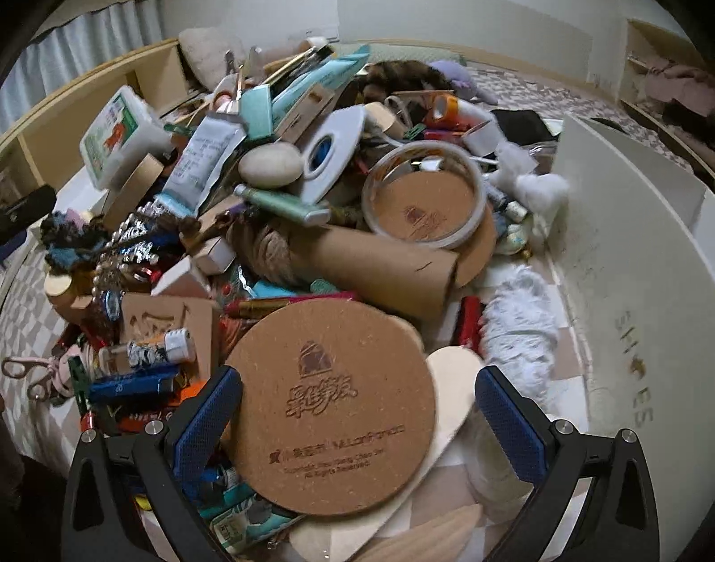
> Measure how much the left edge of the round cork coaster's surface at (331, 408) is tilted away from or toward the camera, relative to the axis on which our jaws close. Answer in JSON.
{"direction": "away", "degrees": 3}
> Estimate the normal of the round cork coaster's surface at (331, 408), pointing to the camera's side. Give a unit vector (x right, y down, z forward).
(-0.07, -0.55, -0.83)
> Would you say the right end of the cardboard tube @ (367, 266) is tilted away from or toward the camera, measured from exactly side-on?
toward
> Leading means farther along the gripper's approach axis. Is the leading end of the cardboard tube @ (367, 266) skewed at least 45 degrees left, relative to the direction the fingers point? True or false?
true
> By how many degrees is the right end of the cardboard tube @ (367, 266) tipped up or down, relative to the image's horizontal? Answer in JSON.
{"direction": "down", "degrees": 17}
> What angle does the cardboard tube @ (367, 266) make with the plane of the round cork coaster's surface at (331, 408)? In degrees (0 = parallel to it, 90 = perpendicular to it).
8 degrees
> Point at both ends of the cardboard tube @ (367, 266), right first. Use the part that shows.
(450, 293) and (283, 241)
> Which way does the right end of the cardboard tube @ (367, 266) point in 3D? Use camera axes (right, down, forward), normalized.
(0.86, 0.29, -0.42)
